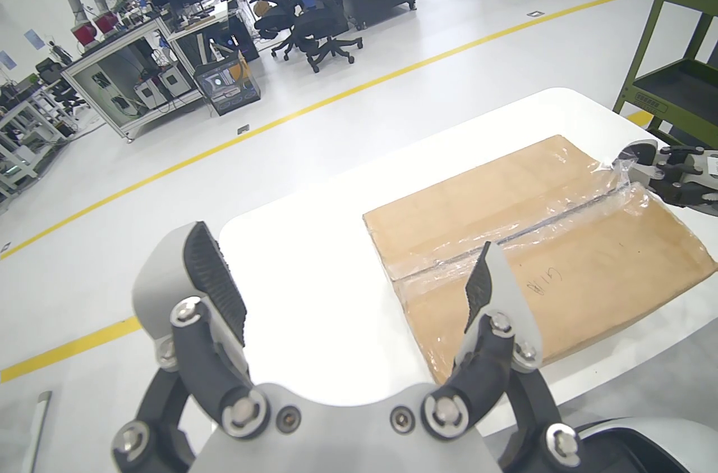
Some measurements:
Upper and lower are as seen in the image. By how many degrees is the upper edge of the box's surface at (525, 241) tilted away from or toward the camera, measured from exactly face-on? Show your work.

Normal (right, down, forward): [-0.22, -0.56, -0.80]
Result: 34 degrees away from the camera

